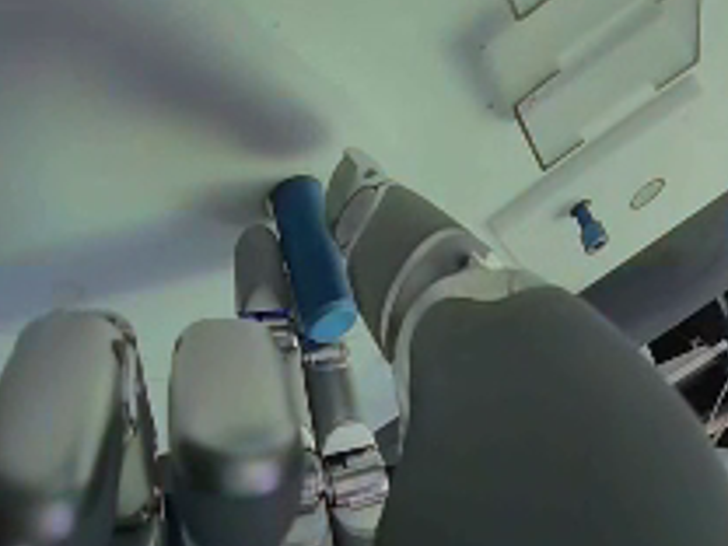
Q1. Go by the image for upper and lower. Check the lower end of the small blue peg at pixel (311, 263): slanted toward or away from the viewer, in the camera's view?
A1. Toward.

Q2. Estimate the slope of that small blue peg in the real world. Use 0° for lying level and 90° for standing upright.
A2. 85°.

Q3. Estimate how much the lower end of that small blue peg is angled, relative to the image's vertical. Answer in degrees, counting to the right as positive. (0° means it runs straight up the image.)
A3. 16

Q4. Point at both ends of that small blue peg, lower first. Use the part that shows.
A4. (336, 346) and (288, 179)

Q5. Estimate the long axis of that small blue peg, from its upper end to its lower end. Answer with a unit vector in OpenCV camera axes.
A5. [0.33, 0.77, -0.55]

